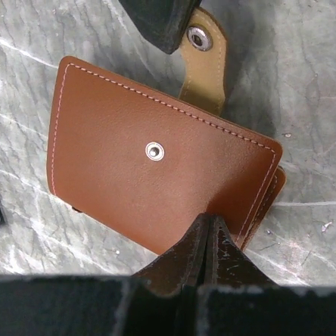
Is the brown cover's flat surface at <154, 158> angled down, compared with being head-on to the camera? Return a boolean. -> true
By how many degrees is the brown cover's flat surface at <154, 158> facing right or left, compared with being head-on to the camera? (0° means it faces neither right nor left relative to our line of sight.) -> 26° left
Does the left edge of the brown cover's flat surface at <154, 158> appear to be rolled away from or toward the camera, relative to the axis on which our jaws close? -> away
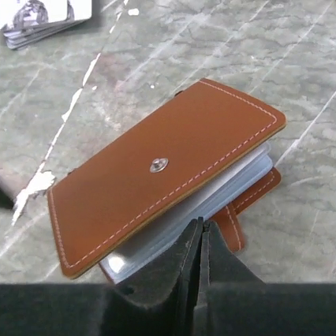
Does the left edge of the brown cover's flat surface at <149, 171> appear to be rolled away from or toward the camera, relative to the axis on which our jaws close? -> away
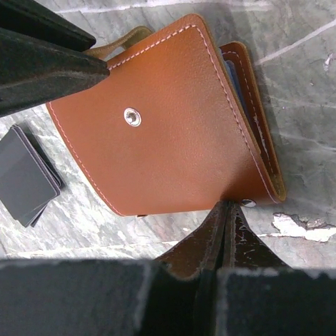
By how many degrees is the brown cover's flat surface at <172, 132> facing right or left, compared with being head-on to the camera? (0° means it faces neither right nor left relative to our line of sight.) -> 33° left
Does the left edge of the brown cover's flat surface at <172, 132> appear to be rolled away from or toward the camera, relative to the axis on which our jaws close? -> away
